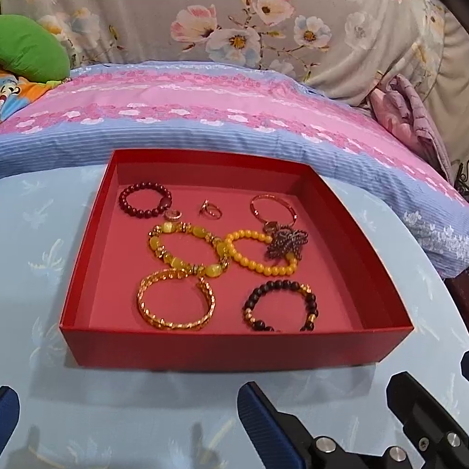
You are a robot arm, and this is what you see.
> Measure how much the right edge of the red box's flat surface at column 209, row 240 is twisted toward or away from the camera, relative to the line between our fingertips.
5° toward the camera.
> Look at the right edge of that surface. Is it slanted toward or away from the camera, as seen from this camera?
Away from the camera.
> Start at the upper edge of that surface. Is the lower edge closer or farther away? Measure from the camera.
Closer.
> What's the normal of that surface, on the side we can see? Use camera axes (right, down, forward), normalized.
(0.19, -0.78, -0.60)
